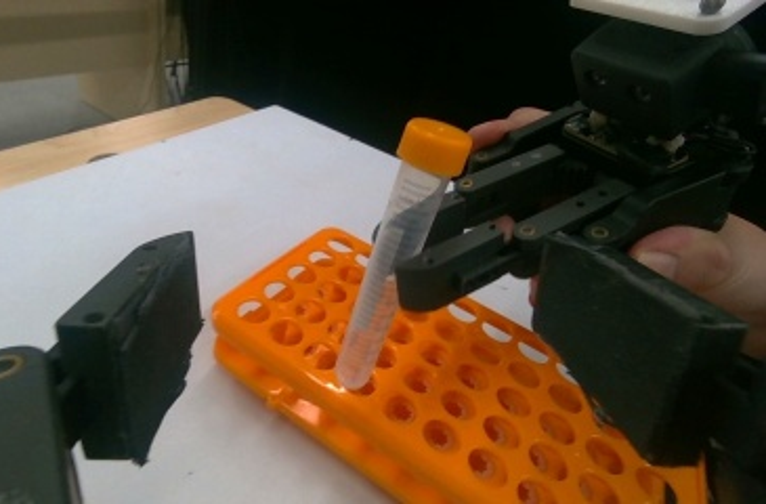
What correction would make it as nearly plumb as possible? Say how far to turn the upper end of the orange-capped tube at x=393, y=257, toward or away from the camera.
0°
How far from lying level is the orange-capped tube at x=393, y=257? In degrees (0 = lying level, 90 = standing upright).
88°
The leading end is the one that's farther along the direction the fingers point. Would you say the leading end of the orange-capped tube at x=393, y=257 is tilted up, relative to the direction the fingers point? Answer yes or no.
No
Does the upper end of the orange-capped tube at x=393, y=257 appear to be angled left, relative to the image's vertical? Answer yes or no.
No
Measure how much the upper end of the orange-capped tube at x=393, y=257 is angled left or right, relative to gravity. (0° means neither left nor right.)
Right by 1°
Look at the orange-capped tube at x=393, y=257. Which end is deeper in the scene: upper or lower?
The lower end
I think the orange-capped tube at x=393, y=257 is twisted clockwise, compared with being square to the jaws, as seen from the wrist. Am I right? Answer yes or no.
Yes
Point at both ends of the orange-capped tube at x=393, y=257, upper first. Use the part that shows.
x=445, y=123 and x=342, y=388
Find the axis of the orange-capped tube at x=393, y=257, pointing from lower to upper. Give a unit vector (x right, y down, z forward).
x=0.28, y=-0.77, z=-0.57
